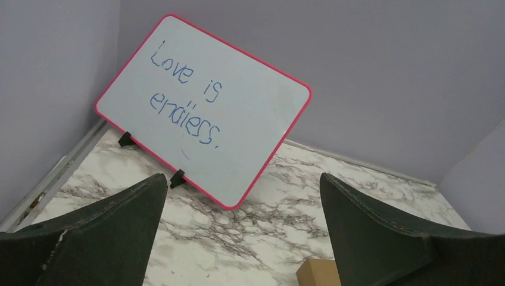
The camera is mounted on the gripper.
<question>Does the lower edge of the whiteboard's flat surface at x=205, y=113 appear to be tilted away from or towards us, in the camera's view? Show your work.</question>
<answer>Normal (right, down, forward): [-0.16, -0.24, -0.96]
Result: towards us</answer>
